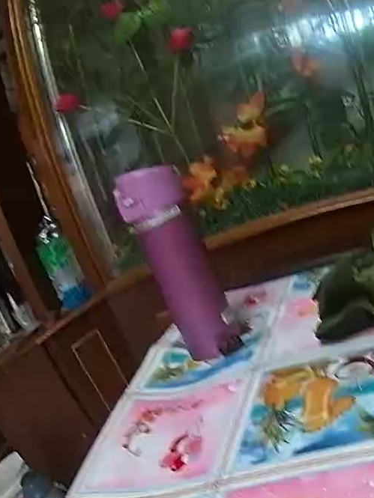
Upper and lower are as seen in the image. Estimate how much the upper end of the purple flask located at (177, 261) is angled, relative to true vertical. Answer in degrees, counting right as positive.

0

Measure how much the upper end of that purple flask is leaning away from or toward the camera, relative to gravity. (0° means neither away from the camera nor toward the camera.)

0°

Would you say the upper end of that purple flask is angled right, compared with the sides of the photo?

No

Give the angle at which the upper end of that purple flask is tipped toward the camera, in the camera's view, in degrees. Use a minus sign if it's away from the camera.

10

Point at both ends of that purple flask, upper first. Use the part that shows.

(139, 165) and (220, 358)

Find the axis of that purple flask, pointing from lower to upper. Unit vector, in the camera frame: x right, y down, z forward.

(-0.40, -0.90, -0.15)

